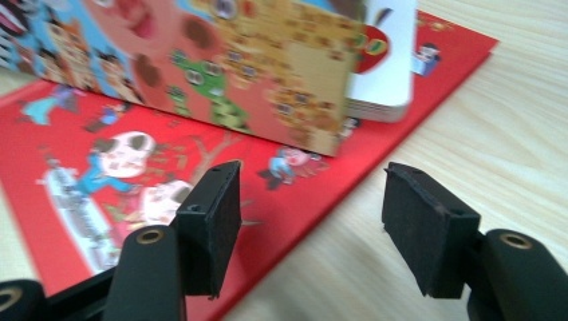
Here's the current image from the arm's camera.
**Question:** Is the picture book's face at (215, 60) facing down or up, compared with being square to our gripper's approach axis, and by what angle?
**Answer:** 22 degrees down

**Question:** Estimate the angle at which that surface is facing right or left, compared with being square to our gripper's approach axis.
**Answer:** 22 degrees left

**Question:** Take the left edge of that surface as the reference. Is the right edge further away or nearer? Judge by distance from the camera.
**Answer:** nearer

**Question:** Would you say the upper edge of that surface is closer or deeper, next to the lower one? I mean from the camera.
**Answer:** closer

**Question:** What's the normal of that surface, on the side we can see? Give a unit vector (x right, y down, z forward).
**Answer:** (-0.35, 0.60, -0.72)

